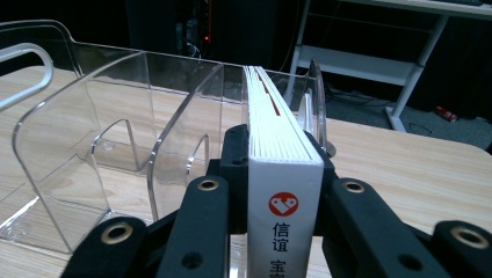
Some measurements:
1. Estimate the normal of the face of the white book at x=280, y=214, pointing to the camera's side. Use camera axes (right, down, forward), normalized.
x=0.02, y=0.29, z=-0.96
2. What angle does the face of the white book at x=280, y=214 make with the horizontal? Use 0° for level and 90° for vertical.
70°
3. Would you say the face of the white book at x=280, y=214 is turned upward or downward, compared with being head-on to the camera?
downward
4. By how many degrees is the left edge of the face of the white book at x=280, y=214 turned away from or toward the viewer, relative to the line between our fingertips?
toward the viewer by 1°
